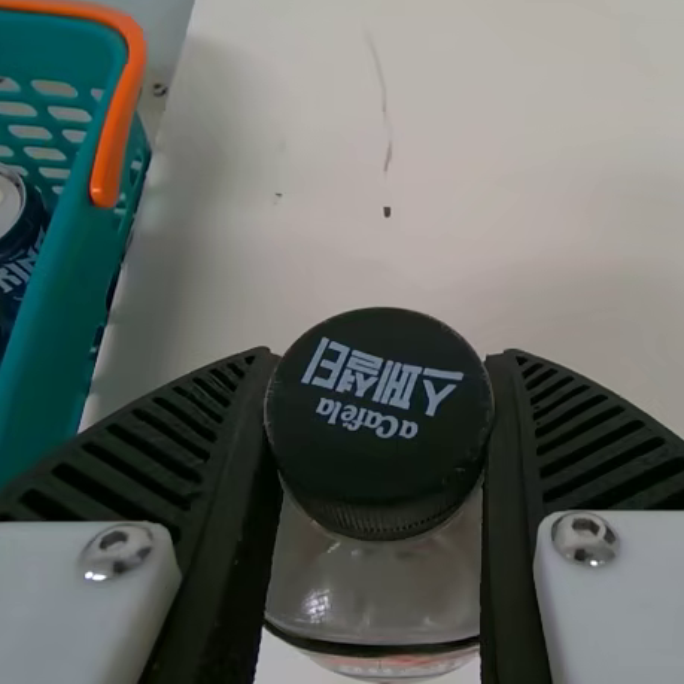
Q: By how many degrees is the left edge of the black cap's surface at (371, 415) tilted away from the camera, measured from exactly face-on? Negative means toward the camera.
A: 5
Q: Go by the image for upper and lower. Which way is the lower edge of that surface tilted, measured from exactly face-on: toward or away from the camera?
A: toward
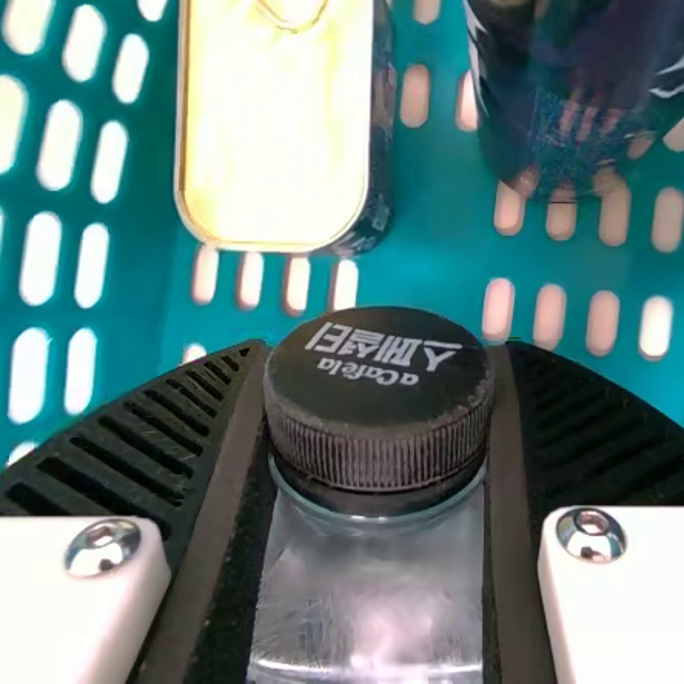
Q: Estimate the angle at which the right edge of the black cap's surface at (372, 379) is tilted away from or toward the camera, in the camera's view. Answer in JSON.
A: {"direction": "toward", "degrees": 5}
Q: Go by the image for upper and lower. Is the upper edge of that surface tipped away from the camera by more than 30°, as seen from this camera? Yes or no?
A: yes
